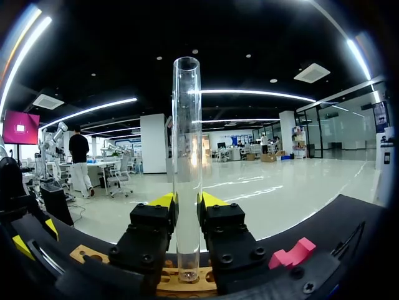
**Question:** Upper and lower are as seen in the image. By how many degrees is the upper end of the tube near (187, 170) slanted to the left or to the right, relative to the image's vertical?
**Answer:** 1° left

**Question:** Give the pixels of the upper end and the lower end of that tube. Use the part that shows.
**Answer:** (187, 57) and (189, 281)

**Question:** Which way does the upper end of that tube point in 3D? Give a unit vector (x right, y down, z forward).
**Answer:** (-0.01, -1.00, 0.02)

